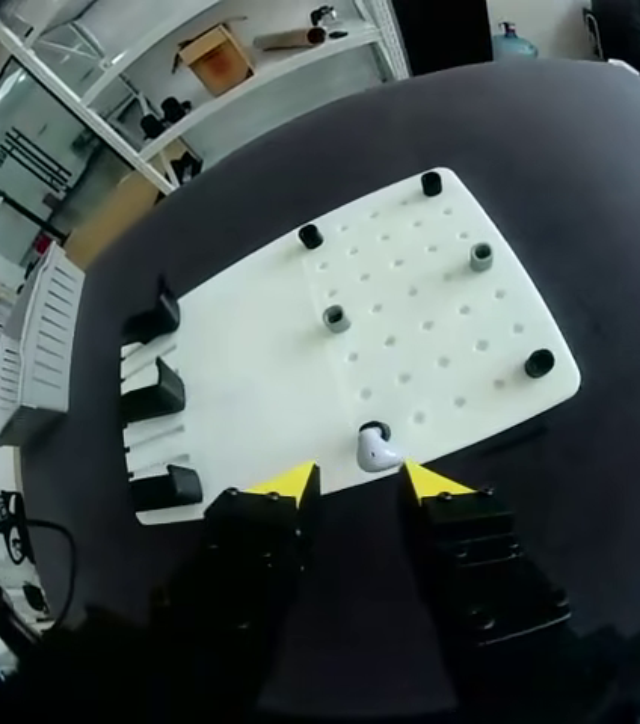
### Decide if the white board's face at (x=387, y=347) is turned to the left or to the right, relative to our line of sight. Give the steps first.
Normal (right, down, forward): x=-0.40, y=-0.26, z=-0.88
Result: Left

